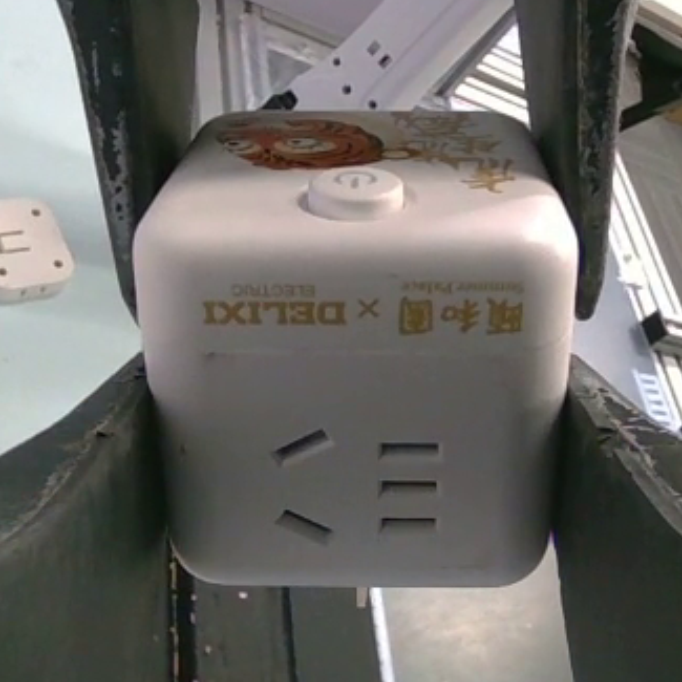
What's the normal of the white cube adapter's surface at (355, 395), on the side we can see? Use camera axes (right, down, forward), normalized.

[-0.05, 0.46, -0.89]

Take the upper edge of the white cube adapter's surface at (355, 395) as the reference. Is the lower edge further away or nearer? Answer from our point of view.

Further away.

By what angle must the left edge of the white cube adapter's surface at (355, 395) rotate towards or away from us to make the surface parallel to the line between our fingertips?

Turn it 1° towards us.

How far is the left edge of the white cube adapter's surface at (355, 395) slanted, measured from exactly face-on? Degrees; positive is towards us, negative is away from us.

-2

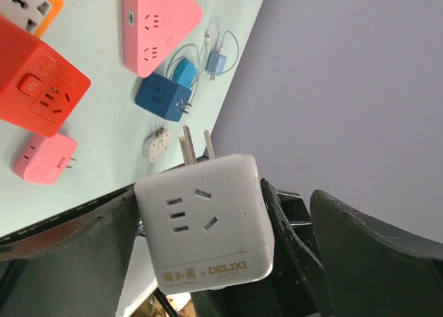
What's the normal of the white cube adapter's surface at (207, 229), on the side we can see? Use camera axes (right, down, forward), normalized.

[-0.18, 0.02, -0.98]

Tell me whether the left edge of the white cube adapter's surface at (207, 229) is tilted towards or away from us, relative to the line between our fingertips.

Away from us.

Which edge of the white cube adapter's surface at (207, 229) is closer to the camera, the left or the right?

The right edge.

